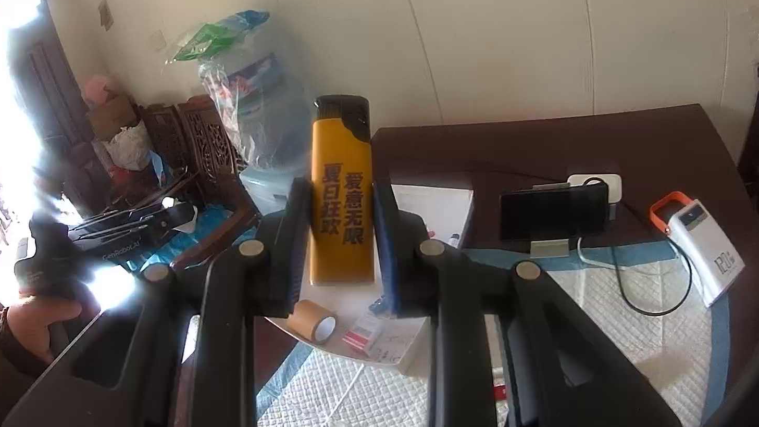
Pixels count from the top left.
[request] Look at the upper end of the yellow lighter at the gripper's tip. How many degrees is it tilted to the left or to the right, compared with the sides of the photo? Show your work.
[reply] Ends: upper column 343, row 94; lower column 339, row 285
Result: 1 degree to the right
